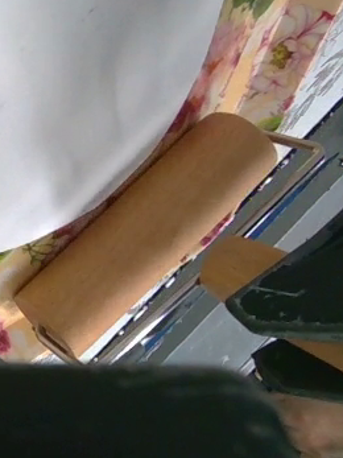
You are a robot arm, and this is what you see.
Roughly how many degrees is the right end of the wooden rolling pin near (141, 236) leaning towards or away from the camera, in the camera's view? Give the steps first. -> Ends: right (253, 125); left (40, 334)
Axis, left to right (right, down, forward): (0.62, -0.68, 0.38)
Result: away from the camera by 21°
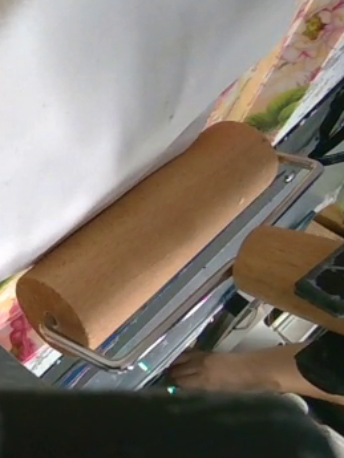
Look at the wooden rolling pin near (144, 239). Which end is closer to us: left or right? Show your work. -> Ends: left (38, 331); right (263, 137)
Axis, right to left (right, down, forward): (-0.55, 0.53, -0.64)
Result: the left end
